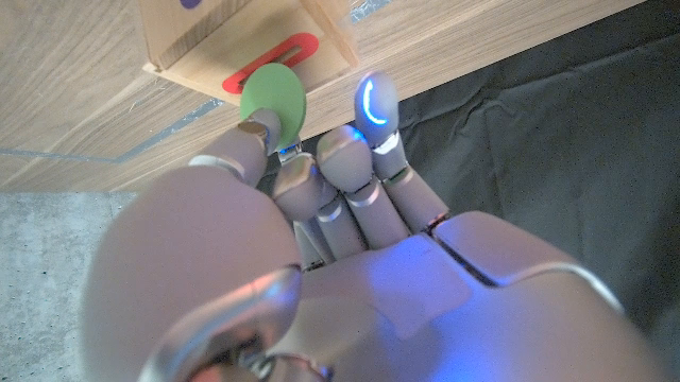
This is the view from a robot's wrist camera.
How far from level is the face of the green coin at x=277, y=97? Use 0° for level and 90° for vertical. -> 85 degrees
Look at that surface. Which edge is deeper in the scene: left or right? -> The left edge
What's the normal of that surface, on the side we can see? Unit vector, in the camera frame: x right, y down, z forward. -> x=-0.24, y=0.06, z=-0.97
